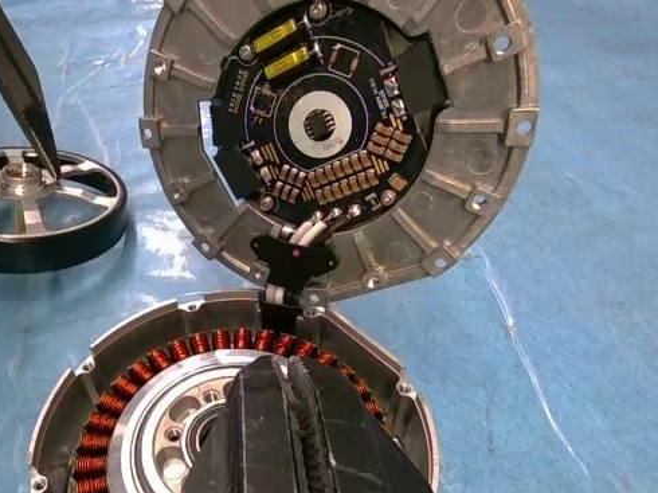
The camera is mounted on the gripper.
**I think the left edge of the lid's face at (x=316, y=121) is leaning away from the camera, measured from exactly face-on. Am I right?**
Yes.

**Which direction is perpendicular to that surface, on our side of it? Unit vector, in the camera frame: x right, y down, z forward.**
[-0.27, 0.33, -0.91]

